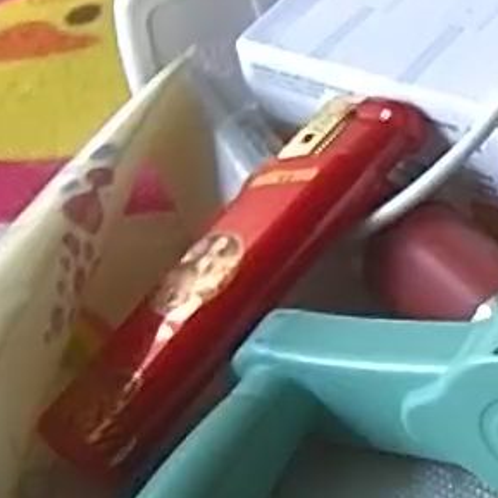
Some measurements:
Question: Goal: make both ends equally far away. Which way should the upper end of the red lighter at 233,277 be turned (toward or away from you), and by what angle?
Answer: Turn it toward me by 17°.

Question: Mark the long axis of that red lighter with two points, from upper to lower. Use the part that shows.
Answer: 404,95 and 70,466

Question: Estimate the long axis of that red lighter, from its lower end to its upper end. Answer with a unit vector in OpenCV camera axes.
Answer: [0.65, -0.69, 0.30]

